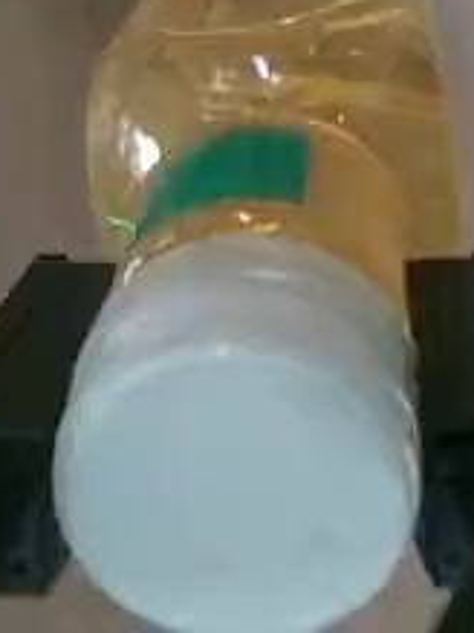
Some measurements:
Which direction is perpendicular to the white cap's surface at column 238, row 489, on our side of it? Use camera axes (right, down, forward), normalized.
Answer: [-0.09, 0.47, -0.88]
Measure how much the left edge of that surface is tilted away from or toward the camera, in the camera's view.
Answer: Away by 6°.
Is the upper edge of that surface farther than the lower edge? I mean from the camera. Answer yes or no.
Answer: No.
